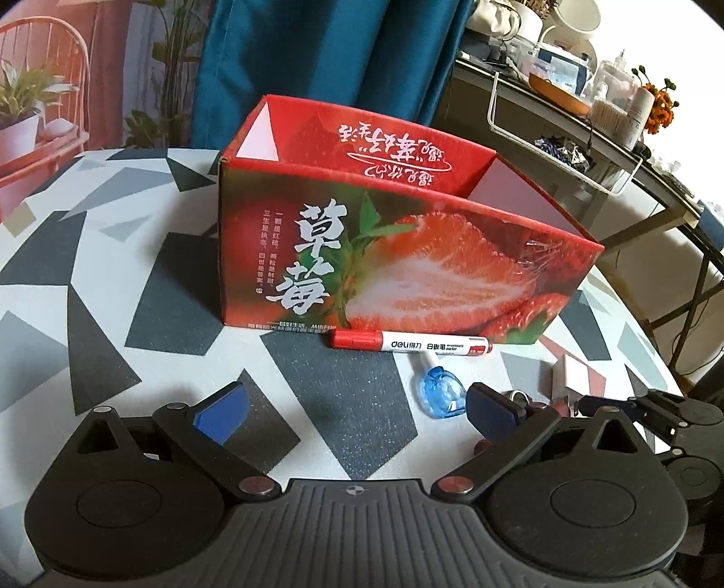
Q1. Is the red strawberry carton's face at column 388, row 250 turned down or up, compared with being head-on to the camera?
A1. down

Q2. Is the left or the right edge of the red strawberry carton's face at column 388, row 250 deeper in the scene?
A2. right

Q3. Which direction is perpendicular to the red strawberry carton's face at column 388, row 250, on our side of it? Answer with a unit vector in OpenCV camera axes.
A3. x=0.14, y=0.67, z=-0.73

